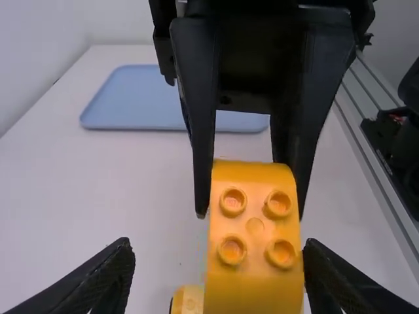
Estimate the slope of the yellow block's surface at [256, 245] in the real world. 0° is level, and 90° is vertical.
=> 23 degrees.
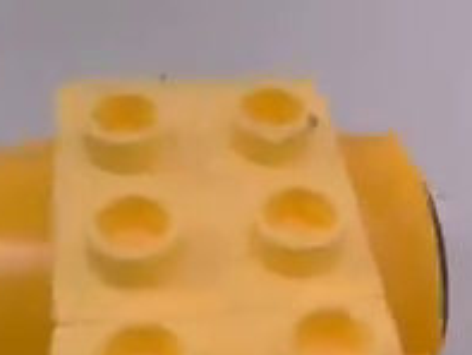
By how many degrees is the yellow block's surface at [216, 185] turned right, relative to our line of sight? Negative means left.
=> 1
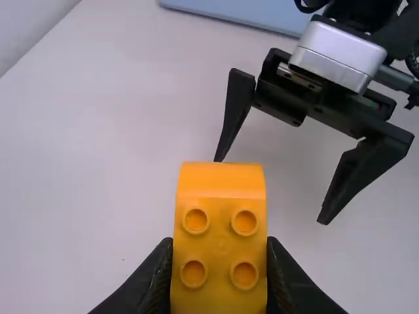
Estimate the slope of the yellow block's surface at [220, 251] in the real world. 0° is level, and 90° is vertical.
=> 15 degrees.
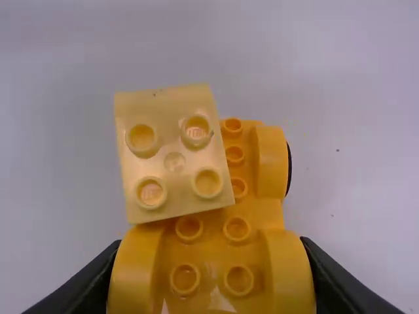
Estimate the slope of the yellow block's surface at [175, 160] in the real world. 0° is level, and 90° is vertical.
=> 20 degrees.
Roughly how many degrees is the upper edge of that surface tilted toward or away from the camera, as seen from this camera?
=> Away from the camera by 15 degrees.
